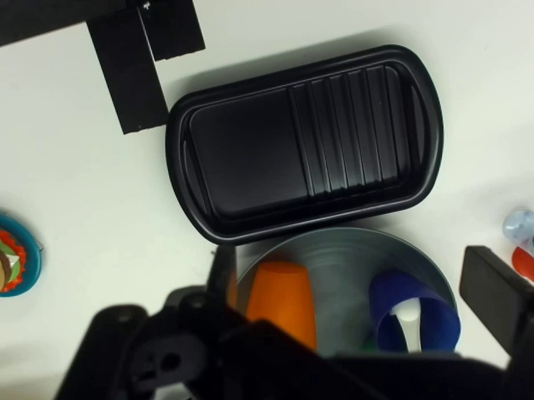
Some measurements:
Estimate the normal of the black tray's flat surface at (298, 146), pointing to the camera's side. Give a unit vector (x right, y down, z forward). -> [-0.01, 0.34, -0.94]
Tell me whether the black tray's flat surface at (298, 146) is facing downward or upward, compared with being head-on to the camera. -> Down
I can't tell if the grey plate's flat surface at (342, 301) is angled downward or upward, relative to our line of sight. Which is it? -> Down
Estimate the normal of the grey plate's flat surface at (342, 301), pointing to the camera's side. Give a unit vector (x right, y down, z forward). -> [0.00, 0.32, -0.95]
